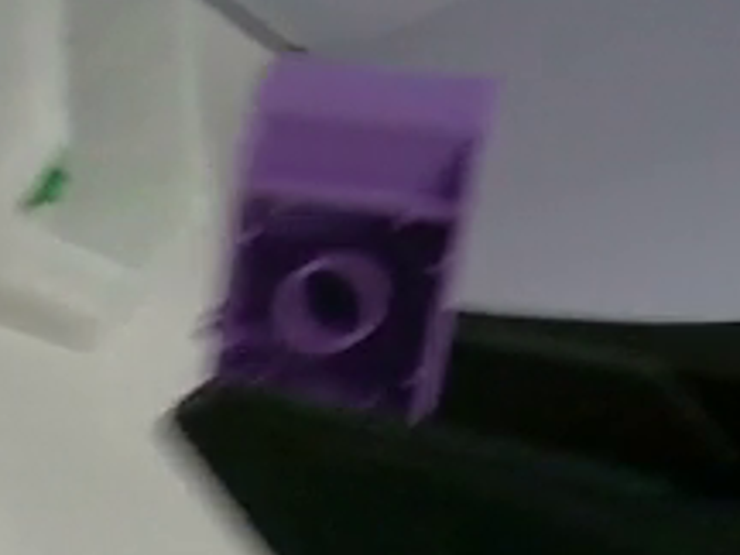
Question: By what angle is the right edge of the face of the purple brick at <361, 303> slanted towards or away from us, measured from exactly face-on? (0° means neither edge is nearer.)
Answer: Towards by 3 deg.

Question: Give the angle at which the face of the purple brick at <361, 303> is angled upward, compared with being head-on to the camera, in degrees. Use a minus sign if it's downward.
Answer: -11

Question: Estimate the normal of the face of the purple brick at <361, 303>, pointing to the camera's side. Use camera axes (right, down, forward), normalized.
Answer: [-0.04, 0.18, -0.98]

